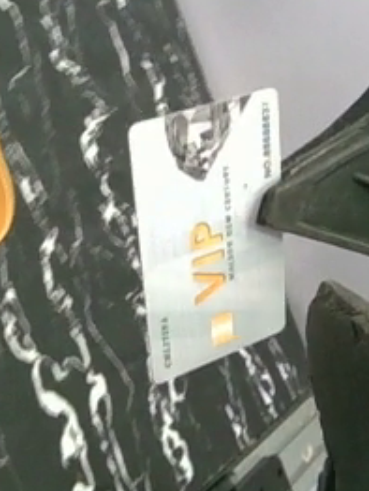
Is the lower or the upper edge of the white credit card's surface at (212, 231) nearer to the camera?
Upper
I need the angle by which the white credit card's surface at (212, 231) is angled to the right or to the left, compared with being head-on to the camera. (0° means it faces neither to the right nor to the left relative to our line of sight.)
34° right
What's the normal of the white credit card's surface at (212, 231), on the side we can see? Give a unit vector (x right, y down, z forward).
x=0.51, y=0.31, z=-0.81
